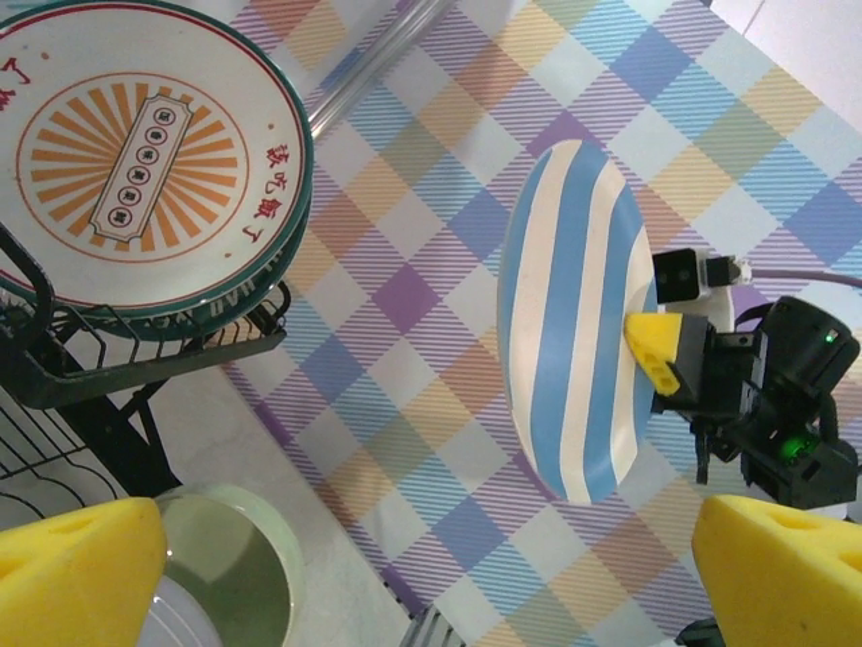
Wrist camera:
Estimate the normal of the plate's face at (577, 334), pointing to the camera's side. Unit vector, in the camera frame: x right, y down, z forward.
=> x=0.71, y=-0.05, z=-0.70
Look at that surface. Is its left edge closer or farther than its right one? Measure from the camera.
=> closer
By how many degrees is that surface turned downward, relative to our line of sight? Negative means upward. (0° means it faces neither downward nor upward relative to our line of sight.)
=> -4
